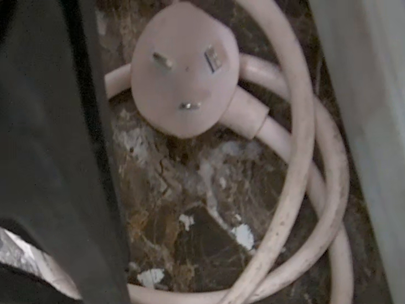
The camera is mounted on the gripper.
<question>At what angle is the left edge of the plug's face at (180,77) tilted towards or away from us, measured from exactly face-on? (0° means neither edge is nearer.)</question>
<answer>Towards by 2 degrees.</answer>
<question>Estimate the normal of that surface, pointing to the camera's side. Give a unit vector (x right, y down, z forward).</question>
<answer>x=0.09, y=-0.05, z=-0.99</answer>
